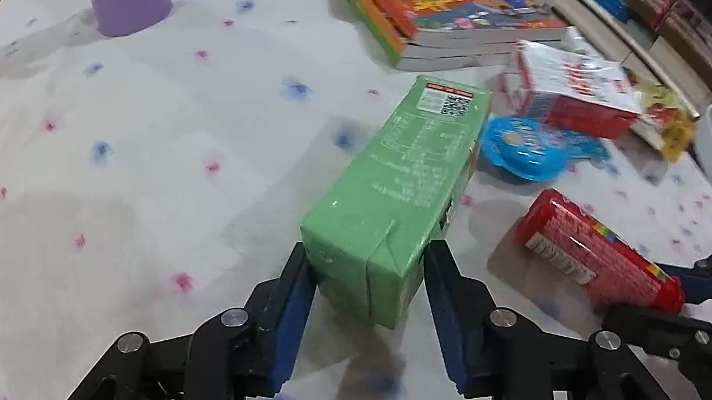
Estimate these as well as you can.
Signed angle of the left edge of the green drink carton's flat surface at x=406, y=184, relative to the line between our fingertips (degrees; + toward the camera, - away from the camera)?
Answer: -1
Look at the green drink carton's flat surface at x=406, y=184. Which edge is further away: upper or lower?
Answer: The upper edge
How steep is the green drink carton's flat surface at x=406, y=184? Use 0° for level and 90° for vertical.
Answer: 12°
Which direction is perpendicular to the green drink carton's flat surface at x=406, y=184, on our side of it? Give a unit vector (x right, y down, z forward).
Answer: x=-0.02, y=-0.61, z=-0.79
